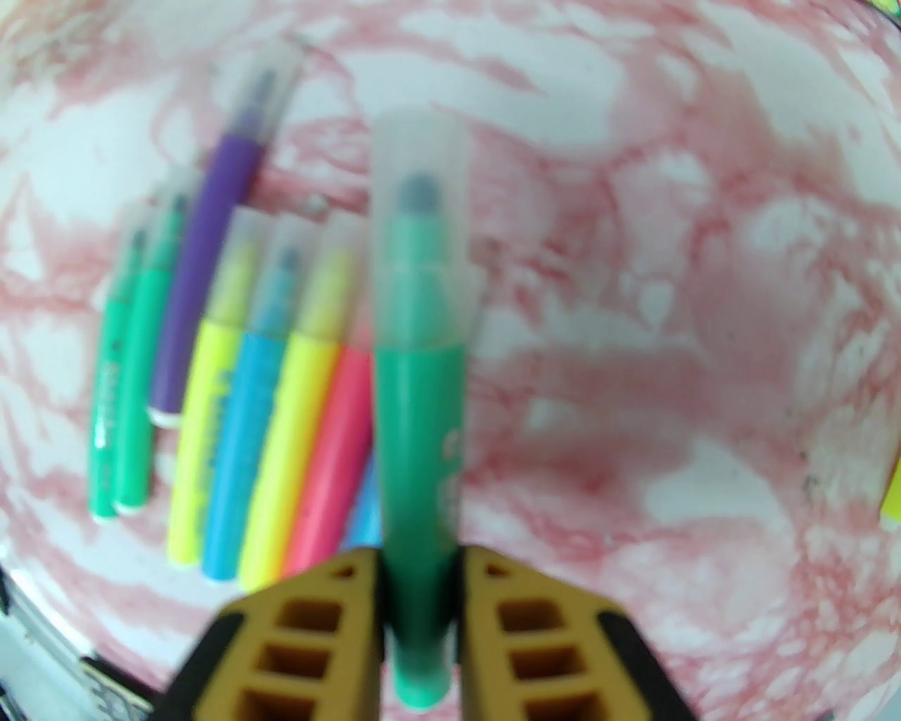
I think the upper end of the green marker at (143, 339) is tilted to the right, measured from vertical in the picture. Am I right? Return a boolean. true
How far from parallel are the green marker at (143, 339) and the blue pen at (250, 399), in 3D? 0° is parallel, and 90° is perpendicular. 2 degrees
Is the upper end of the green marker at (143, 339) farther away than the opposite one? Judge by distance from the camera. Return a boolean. false
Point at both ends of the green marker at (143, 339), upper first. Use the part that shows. (185, 168) and (129, 514)
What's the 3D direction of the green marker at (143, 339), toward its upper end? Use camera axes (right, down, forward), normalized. (0.29, -0.95, -0.13)
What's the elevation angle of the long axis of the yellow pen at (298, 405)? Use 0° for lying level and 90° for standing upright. 3 degrees
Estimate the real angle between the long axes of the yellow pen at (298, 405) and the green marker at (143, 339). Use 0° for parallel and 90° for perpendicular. 2 degrees
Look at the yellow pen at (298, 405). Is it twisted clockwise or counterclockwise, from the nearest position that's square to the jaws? clockwise
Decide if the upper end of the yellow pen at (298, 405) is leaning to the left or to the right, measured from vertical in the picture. to the right
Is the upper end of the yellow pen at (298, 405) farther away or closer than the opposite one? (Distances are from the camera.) closer
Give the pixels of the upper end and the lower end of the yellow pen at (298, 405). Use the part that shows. (357, 216) and (254, 593)
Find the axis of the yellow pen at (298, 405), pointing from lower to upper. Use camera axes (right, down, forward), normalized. (0.32, -0.94, -0.09)
